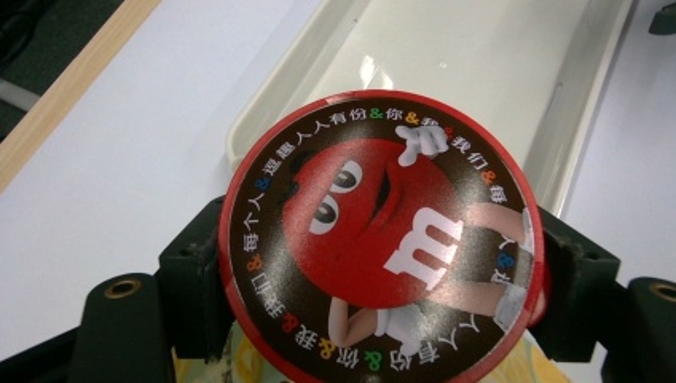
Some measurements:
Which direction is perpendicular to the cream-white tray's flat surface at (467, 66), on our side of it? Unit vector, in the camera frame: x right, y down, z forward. (-0.13, -0.34, -0.93)
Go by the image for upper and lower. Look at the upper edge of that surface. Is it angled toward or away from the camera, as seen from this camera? away
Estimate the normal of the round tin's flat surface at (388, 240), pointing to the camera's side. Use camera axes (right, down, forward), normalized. (-0.05, -0.27, -0.96)
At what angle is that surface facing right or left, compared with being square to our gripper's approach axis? 4° left
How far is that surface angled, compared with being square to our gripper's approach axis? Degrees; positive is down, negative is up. -33
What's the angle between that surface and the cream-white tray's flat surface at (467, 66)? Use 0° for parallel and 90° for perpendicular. 6°
